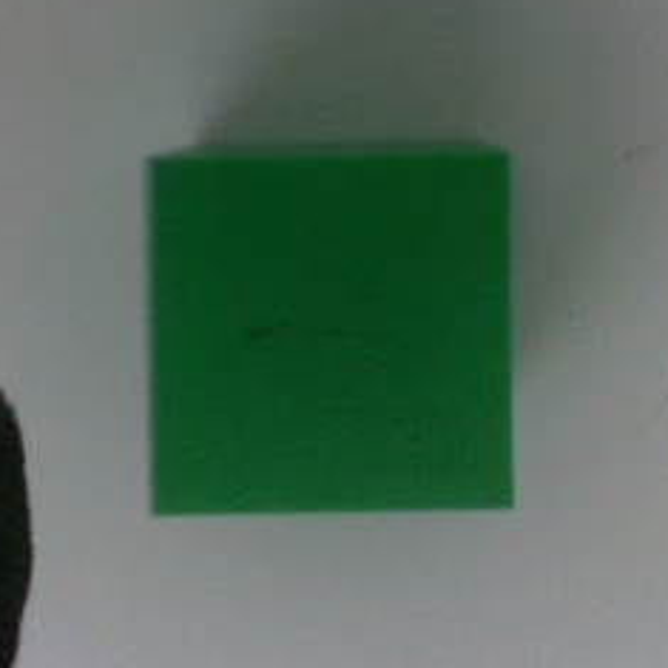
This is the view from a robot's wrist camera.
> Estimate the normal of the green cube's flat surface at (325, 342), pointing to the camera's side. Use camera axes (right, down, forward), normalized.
(0.01, 0.19, -0.98)
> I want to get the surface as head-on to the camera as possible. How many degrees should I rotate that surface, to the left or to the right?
0 degrees.
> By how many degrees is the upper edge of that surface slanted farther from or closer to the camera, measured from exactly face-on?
11 degrees closer.
